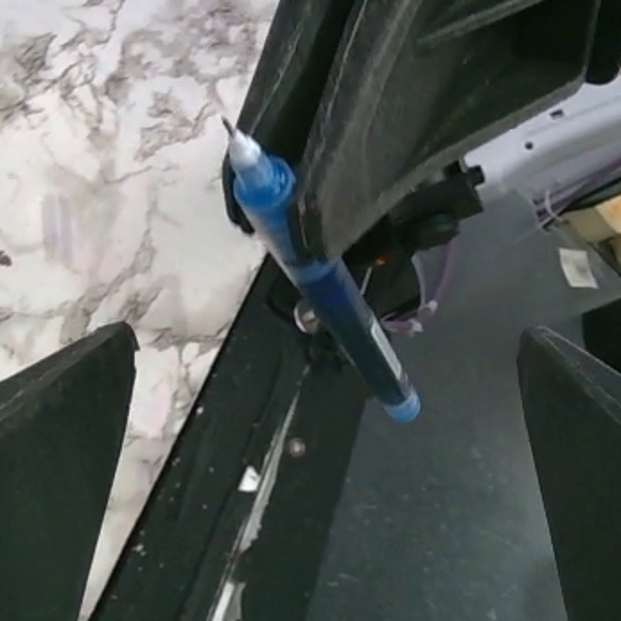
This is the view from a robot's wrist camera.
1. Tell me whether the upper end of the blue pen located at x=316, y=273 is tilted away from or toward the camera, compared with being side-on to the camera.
toward
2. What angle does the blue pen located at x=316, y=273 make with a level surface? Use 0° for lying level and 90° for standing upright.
32°
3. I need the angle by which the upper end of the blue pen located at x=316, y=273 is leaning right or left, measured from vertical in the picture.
35° left
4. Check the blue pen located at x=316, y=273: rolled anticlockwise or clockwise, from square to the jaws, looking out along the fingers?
anticlockwise
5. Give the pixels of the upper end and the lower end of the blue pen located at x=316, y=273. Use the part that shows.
x=215, y=129 and x=416, y=417
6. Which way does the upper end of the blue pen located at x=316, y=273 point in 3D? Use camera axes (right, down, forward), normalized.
(-0.33, -0.41, -0.85)
